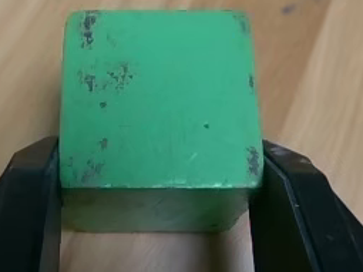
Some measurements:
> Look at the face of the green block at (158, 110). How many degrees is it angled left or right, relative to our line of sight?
right by 5 deg
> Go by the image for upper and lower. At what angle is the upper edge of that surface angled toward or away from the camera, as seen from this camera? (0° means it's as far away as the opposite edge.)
away by 21 deg
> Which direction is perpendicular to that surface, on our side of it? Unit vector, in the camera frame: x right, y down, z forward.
[0.12, -0.32, -0.94]
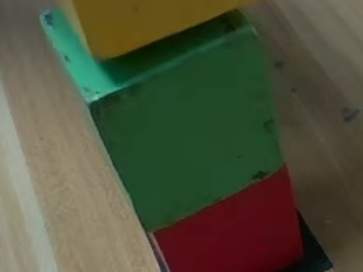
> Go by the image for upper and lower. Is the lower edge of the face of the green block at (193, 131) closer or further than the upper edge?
further
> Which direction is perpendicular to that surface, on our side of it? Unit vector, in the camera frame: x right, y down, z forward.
[0.33, 0.51, -0.79]
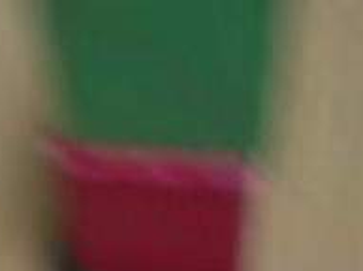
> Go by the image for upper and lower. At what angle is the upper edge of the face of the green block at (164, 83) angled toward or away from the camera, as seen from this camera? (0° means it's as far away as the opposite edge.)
toward by 40 deg
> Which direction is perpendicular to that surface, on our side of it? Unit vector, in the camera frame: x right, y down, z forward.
[-0.07, 0.69, -0.72]
